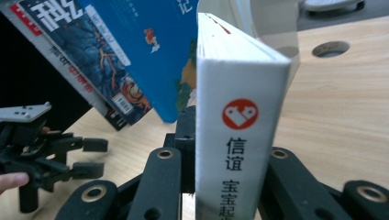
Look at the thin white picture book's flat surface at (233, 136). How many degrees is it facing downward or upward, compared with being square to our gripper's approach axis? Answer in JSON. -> {"direction": "down", "degrees": 12}
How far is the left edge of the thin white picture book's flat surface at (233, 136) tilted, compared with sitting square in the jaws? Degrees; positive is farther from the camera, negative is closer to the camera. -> 4
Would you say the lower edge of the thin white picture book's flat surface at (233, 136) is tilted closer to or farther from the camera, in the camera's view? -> farther
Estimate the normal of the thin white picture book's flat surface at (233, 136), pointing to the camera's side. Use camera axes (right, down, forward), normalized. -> x=-0.06, y=0.49, z=-0.87
